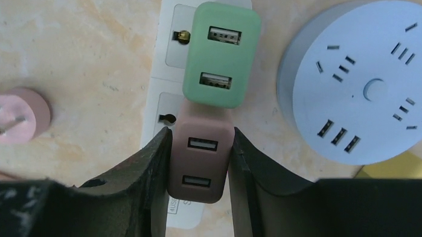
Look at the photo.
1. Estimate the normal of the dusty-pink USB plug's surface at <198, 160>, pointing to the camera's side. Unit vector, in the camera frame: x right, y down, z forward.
(-0.02, 0.34, -0.94)
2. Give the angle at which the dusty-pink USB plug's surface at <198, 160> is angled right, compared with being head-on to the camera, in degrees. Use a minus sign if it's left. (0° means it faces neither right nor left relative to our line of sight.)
-4
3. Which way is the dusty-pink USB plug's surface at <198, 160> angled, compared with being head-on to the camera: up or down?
Down.
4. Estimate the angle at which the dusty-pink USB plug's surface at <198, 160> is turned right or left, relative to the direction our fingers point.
2° left.
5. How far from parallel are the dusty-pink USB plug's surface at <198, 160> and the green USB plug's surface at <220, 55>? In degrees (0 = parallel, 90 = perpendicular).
2°.
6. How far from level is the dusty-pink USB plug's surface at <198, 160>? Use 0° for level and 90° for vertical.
7°.
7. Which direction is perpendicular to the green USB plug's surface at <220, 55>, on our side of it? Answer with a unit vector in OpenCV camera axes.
(-0.03, 0.37, -0.93)
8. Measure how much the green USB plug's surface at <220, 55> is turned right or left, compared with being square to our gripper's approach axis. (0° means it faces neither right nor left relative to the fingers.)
3° left.
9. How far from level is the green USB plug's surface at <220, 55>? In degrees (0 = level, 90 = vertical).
7°.
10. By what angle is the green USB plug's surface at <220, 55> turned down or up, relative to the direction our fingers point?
33° up.
